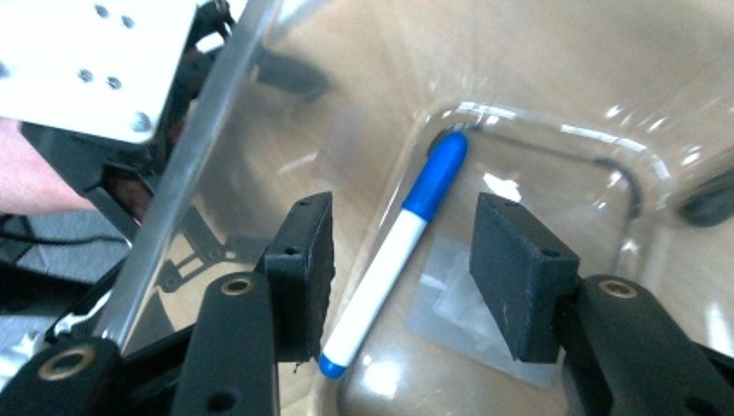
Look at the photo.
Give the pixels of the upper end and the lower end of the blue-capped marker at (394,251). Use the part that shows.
(460,133) and (325,375)
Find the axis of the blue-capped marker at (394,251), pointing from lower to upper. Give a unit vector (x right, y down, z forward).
[0.49, -0.87, 0.00]
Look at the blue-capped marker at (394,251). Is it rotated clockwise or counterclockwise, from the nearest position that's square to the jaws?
Clockwise.
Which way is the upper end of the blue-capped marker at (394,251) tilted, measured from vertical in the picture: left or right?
Right.
